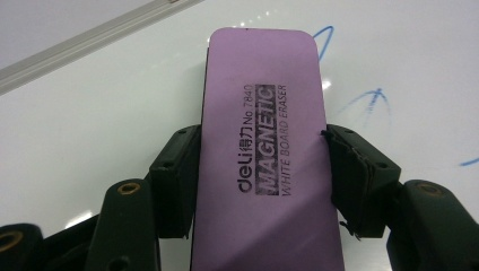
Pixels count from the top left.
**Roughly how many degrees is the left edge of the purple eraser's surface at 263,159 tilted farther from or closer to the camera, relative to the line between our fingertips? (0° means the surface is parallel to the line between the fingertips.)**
Closer by 2°.

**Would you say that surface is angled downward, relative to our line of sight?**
No.

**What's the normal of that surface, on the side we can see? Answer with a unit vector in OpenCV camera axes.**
x=0.03, y=-0.35, z=-0.94

